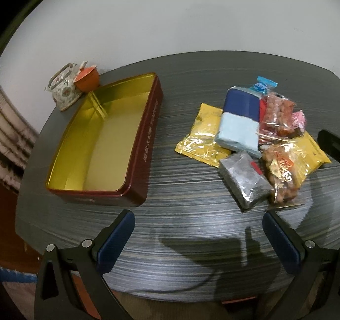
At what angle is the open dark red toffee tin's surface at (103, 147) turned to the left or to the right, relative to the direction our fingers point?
6° to the left
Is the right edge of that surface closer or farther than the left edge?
closer
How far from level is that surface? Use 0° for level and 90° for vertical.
1°
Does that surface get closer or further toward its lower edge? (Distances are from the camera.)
closer
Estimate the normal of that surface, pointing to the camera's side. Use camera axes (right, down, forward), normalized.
[-0.22, -0.49, -0.84]
